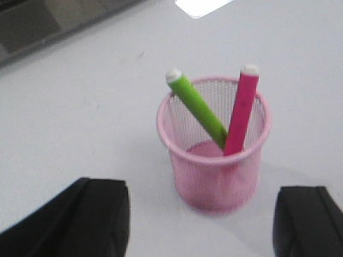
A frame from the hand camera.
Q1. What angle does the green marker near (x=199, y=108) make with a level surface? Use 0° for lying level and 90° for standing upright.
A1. 62 deg

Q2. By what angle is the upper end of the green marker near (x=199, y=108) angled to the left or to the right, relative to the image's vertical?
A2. Left by 39 deg

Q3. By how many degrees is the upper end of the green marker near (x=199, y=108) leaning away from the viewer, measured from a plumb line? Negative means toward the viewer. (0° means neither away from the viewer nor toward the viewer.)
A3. 10

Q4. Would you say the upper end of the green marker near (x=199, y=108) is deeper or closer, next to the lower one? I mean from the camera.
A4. Closer

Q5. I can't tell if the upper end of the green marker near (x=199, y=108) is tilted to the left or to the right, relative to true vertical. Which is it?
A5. Left

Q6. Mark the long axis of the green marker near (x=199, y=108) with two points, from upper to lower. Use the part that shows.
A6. (x=169, y=71) and (x=228, y=144)

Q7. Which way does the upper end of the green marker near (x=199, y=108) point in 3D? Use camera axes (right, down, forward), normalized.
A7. (-0.54, -0.59, -0.59)

